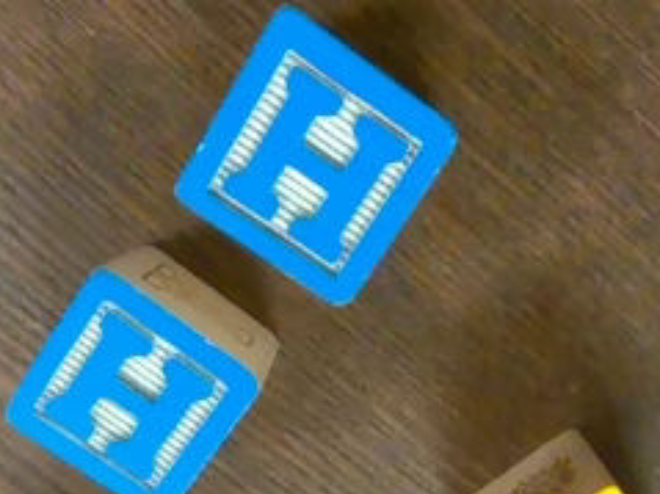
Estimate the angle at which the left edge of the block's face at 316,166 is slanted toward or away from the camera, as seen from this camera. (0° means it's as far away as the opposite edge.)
4° away from the camera
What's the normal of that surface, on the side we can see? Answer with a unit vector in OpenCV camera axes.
(-0.06, 0.11, -0.99)
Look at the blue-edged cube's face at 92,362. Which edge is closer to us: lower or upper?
The upper edge
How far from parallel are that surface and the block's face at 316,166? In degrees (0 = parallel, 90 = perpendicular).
2°
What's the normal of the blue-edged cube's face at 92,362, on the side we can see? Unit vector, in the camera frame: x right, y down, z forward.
(-0.03, 0.11, -0.99)
